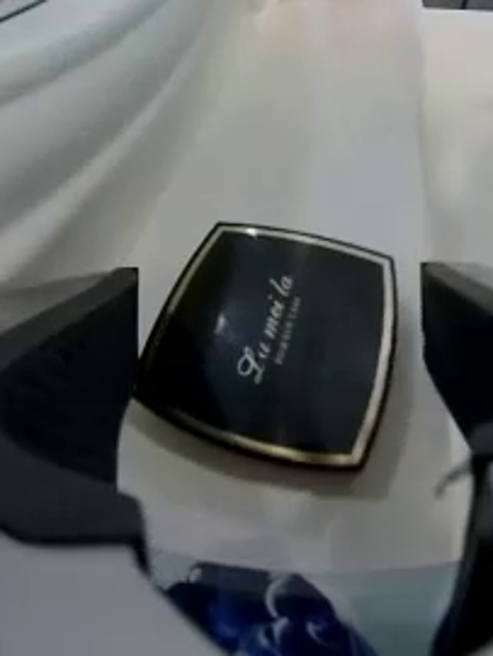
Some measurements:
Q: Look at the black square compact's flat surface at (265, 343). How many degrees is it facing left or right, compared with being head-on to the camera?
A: 8° left.
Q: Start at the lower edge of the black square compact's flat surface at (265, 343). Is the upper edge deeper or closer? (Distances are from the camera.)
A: Deeper.
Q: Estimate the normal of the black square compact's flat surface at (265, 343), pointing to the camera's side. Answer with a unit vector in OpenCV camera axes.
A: (-0.16, -0.34, -0.92)
